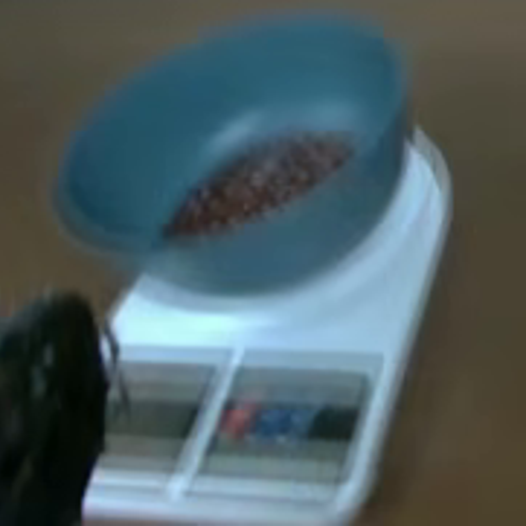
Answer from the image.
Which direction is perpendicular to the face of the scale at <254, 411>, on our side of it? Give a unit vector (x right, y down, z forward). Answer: (-0.36, -0.59, -0.73)
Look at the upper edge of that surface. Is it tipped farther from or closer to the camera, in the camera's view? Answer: Farther
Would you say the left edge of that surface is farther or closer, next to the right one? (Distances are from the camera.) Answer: Farther
